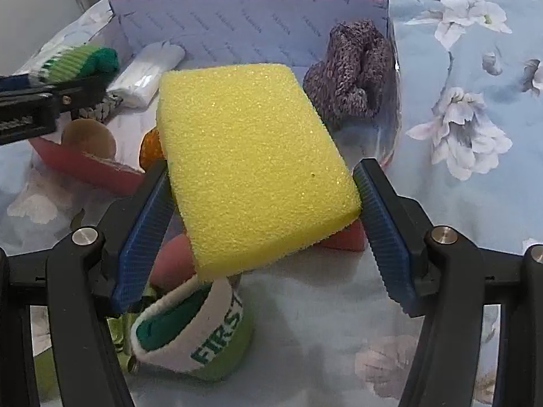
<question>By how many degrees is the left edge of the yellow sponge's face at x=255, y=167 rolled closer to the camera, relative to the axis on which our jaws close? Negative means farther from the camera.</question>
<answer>3</answer>
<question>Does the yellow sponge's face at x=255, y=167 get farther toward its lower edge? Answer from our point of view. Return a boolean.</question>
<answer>false</answer>
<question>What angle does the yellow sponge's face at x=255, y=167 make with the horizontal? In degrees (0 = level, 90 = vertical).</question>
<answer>12°</answer>
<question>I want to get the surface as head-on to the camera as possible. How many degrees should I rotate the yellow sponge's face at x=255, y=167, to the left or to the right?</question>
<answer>turn it left by 3°</answer>
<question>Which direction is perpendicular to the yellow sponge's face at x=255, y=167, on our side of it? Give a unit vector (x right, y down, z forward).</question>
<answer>[0.08, -0.44, -0.90]</answer>
